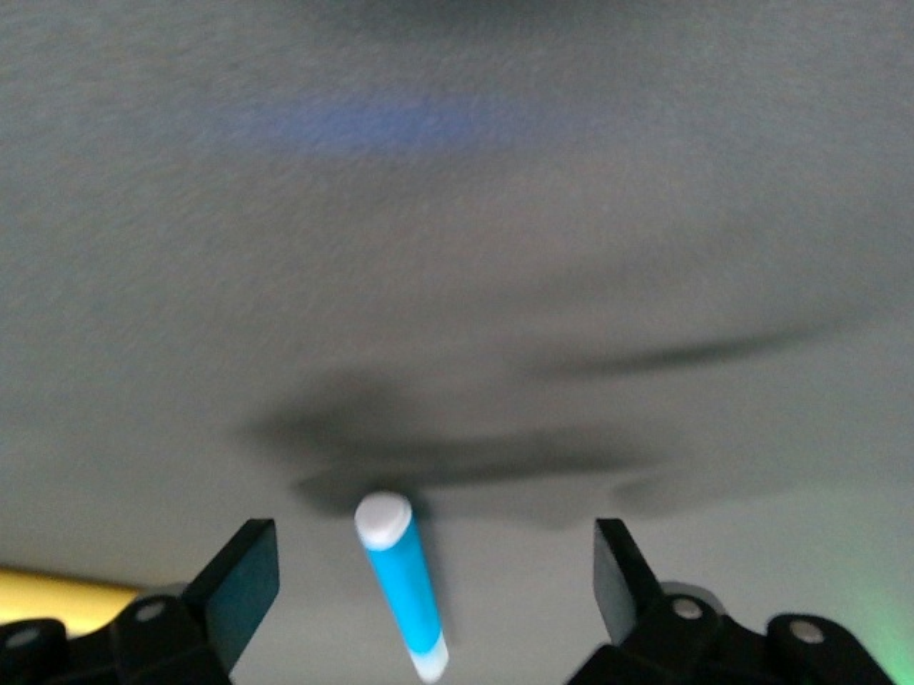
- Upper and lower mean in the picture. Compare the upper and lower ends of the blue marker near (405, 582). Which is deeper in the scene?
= lower
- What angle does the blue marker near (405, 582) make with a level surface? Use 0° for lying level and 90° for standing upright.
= 2°
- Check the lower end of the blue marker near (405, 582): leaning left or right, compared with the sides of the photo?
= right
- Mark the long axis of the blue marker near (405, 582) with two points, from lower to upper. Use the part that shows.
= (438, 680) and (374, 493)
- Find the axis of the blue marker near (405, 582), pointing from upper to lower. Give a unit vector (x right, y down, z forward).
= x=0.08, y=0.73, z=0.68
